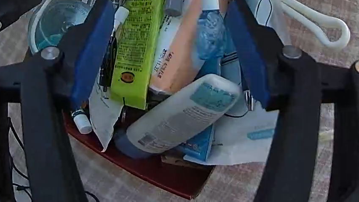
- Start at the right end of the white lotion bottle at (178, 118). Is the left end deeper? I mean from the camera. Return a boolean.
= true
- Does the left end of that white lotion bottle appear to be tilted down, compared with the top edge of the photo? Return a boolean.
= true
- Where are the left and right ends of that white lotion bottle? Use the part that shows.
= (120, 153) and (232, 78)
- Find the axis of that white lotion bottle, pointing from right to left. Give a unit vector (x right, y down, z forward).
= [-0.61, 0.50, 0.62]
